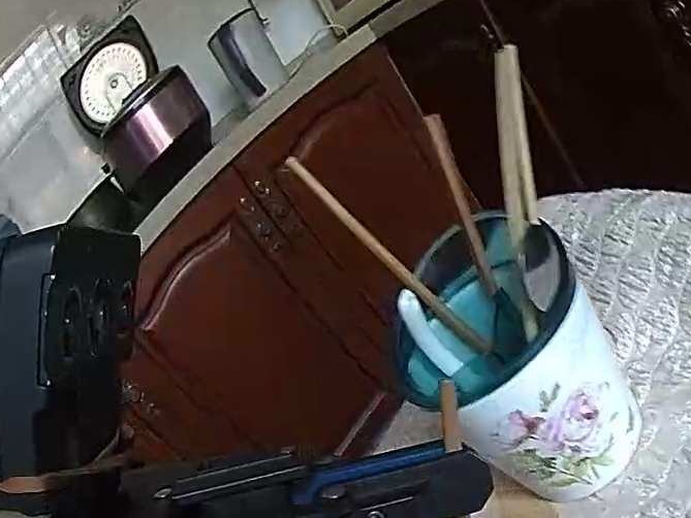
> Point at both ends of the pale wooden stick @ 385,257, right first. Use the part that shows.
488,353 and 288,157
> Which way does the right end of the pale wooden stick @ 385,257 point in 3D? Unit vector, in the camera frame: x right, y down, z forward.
[0.74, 0.66, 0.13]
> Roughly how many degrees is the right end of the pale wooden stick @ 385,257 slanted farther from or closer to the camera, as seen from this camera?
Farther by 11 degrees
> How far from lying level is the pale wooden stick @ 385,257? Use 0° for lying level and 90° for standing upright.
79 degrees
